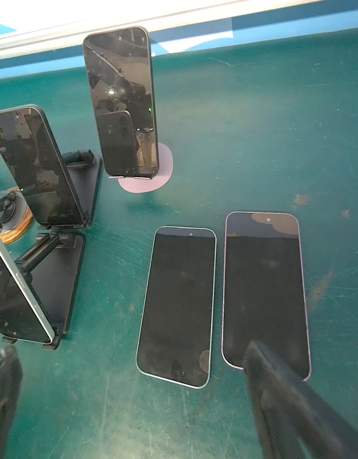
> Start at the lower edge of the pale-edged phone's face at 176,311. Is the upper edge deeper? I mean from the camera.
yep
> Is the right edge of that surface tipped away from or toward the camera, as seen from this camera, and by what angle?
toward the camera by 8 degrees
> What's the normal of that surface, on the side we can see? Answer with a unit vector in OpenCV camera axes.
x=-0.12, y=-0.41, z=-0.90
